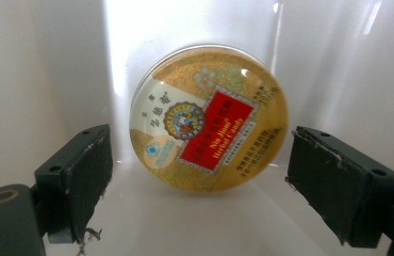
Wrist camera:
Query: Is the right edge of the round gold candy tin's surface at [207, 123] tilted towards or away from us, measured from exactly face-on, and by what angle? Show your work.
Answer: Normal (right, down, forward): x=0.08, y=0.45, z=-0.89
Result: Away by 7 deg
